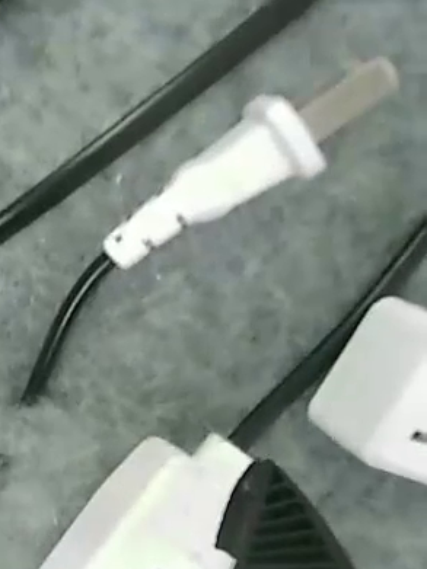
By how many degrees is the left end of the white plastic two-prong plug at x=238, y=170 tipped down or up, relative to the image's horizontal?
down by 32 deg

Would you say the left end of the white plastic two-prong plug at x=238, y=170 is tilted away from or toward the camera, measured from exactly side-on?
toward the camera

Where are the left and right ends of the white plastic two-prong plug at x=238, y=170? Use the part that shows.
x=107, y=253 and x=395, y=70

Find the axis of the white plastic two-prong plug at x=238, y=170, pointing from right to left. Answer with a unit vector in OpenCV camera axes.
x=-0.84, y=0.53, z=-0.15

